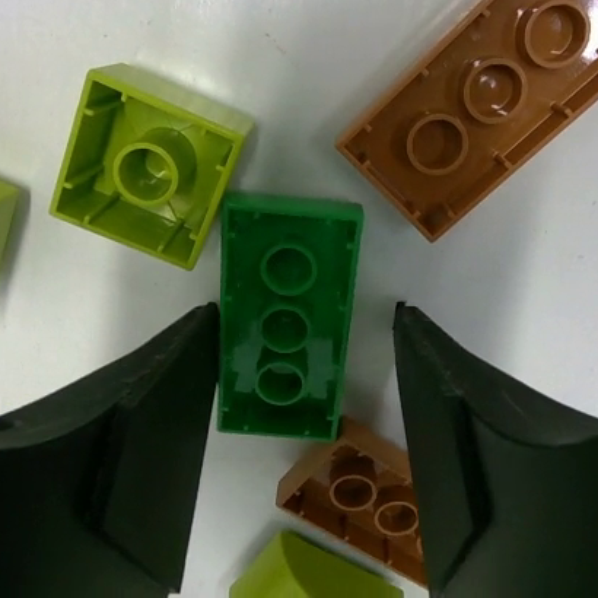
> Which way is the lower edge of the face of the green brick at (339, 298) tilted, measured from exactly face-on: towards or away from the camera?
away
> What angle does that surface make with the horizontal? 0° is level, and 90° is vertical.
2 degrees
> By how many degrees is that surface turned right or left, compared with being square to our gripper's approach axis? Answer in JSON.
{"direction": "none", "degrees": 0}
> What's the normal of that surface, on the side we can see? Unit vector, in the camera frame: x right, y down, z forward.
x=-0.04, y=0.45, z=-0.89
